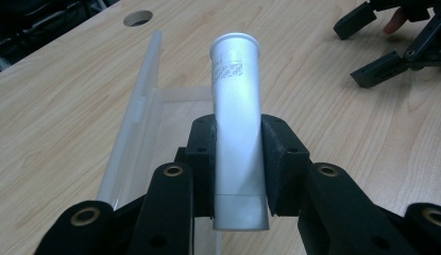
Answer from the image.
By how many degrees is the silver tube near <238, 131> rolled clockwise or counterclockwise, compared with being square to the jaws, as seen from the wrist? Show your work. Ends: upper <232, 33>; lower <243, 230>
Axis, lower to upper (right, down, forward): x=-0.03, y=-0.94, z=0.35
Fingers: x=-0.02, y=-0.30, z=0.95
Result: CCW by 1 deg
